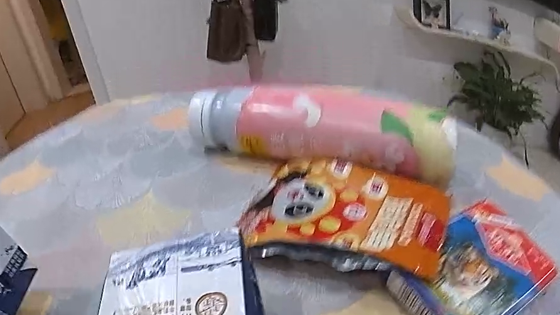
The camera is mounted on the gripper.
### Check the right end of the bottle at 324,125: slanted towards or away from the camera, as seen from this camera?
towards the camera

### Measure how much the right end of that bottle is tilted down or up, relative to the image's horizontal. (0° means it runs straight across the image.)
7 degrees down

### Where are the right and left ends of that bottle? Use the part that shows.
456,152 and 188,117

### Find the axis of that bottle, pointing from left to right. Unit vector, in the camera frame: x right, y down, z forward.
x=0.94, y=0.10, z=-0.32

